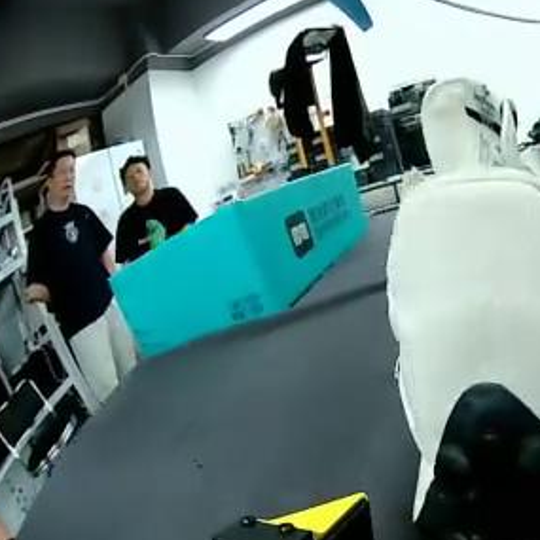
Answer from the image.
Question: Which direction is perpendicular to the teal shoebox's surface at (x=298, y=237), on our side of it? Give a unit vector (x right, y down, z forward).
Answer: [0.77, -0.25, -0.59]

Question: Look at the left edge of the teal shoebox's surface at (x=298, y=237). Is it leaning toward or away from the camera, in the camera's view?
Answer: Toward

